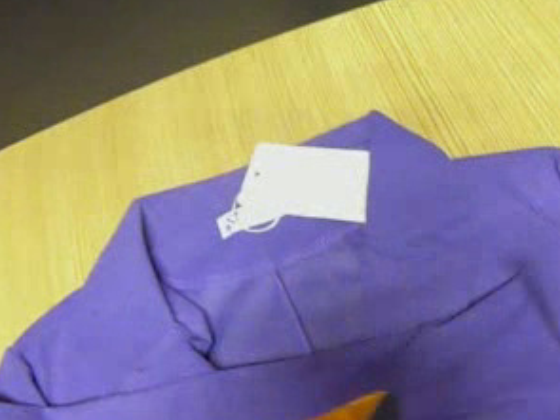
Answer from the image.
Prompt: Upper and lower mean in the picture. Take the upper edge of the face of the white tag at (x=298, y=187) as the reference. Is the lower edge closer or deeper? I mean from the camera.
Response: closer

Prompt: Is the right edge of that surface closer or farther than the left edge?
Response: closer

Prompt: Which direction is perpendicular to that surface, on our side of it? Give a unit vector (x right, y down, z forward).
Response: x=-0.31, y=-0.42, z=-0.85

